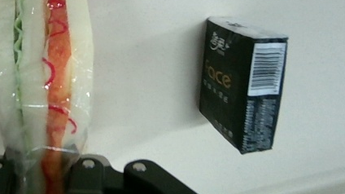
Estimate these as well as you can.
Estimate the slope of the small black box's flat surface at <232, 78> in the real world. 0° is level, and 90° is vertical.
90 deg
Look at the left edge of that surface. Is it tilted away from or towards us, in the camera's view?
Away from us
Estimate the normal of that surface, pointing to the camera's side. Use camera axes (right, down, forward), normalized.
(-0.92, 0.08, -0.38)
